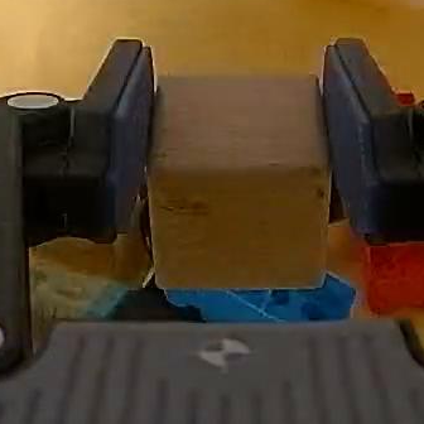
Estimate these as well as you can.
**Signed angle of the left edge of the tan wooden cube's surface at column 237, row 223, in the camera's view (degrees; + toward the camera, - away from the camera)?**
-1

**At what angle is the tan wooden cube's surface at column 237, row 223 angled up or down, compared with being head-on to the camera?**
41° down

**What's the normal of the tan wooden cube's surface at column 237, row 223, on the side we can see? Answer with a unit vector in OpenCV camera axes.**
x=-0.04, y=0.65, z=-0.76

